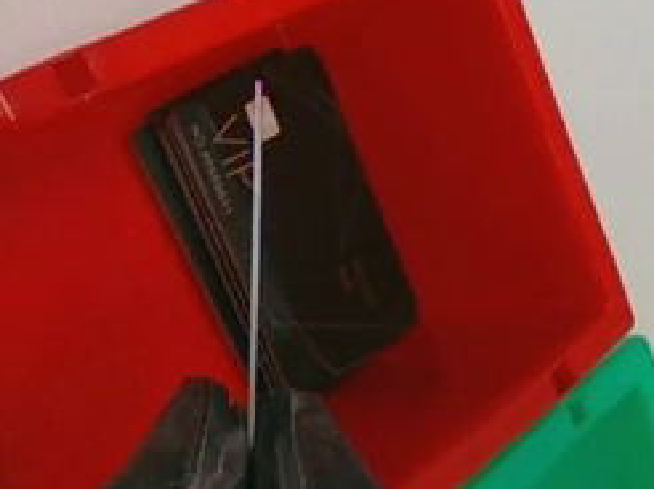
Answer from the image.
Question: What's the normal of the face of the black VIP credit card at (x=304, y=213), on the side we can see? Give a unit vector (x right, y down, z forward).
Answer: (0.60, -0.09, -0.79)

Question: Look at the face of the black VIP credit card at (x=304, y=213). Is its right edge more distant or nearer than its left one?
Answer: More distant.

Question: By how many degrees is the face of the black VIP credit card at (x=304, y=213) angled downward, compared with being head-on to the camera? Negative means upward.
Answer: -8

